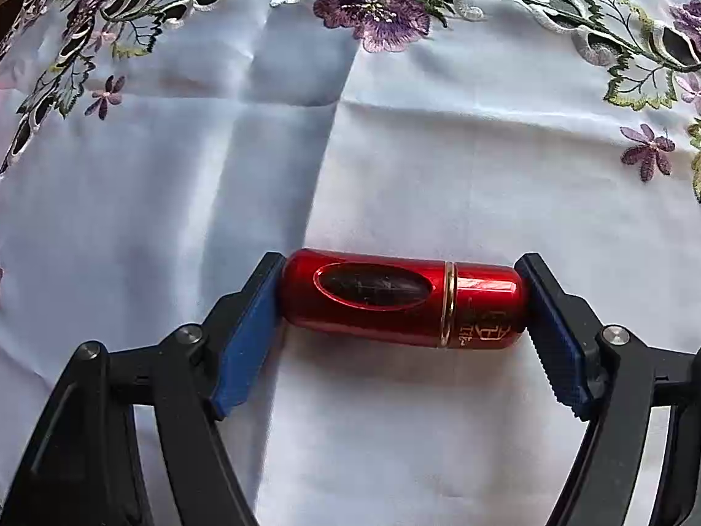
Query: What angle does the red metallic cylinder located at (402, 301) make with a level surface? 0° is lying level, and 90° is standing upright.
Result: 0°
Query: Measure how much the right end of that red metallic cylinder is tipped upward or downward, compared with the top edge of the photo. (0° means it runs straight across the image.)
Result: down by 8°
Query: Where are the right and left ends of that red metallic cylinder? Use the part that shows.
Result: (525, 313) and (280, 279)
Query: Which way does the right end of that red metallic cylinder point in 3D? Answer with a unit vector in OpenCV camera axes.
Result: (0.97, 0.16, -0.16)
